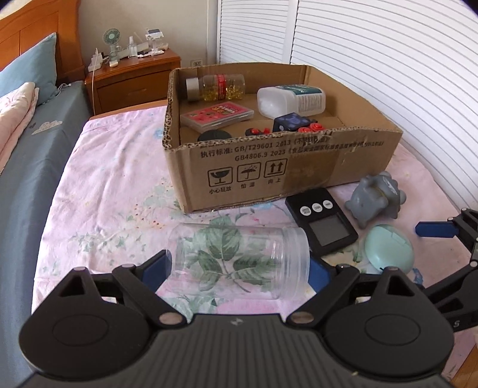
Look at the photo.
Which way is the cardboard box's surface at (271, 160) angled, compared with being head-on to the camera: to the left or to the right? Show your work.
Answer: Normal (right, down, forward): [0.25, 0.71, -0.66]
Result: Right.
